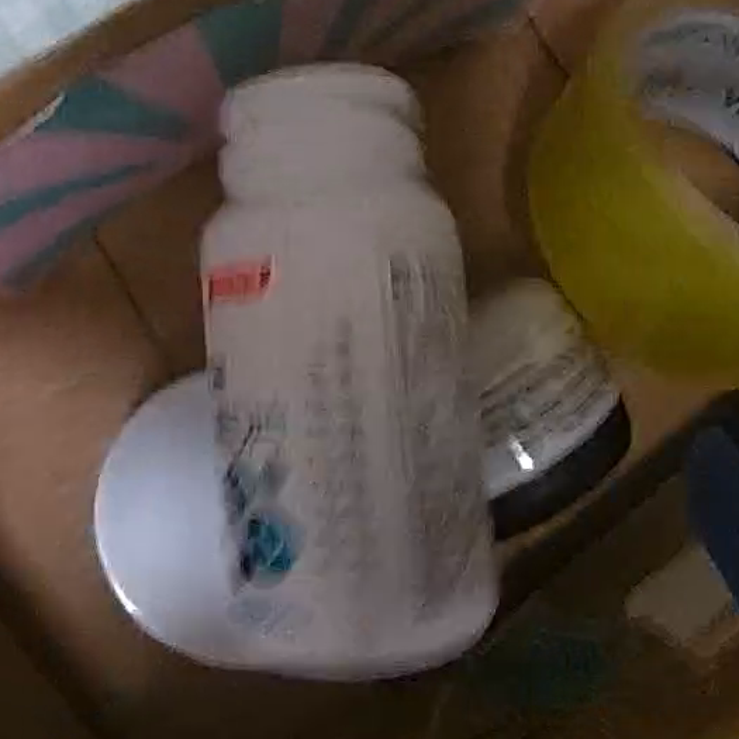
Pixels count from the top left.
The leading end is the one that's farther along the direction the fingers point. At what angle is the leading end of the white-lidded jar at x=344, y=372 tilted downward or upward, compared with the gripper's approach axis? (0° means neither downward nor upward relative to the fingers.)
Upward by 53°.

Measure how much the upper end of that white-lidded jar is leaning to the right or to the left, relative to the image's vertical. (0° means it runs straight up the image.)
To the left by 4°.

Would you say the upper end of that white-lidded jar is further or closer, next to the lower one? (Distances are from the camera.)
Further.

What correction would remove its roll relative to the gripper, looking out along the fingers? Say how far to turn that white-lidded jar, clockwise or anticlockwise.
Turn it clockwise by 4°.

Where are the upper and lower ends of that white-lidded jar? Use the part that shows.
x=324, y=65 and x=364, y=676

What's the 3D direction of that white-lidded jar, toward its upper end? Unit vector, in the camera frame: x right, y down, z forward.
[-0.07, -0.98, 0.16]

